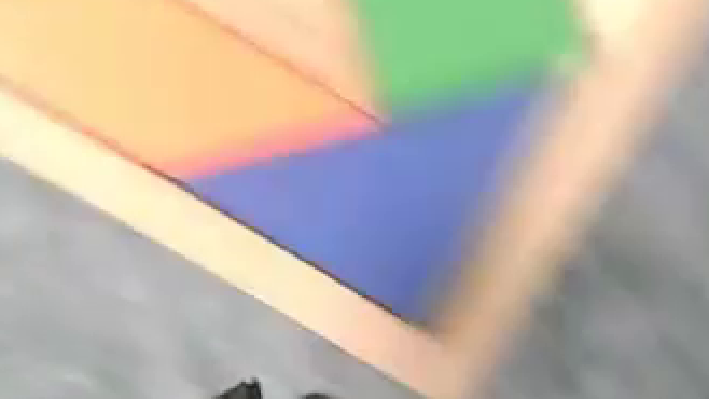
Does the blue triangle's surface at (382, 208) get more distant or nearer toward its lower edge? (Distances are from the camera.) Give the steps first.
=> Normal (right, down, forward): (0.08, 0.20, -0.98)
Result: more distant
